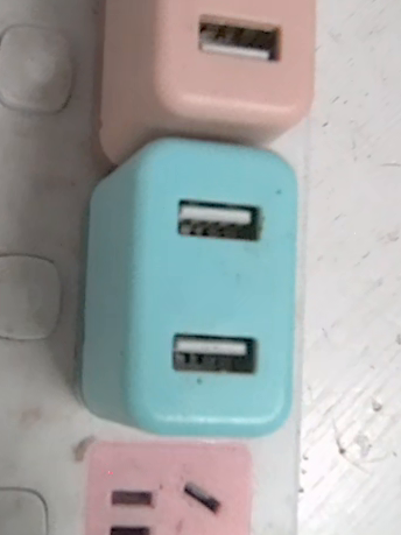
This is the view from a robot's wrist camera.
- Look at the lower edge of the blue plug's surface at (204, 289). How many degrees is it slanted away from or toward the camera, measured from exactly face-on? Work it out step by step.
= Normal (right, down, forward): x=0.29, y=-0.10, z=-0.95
Result: 5 deg toward
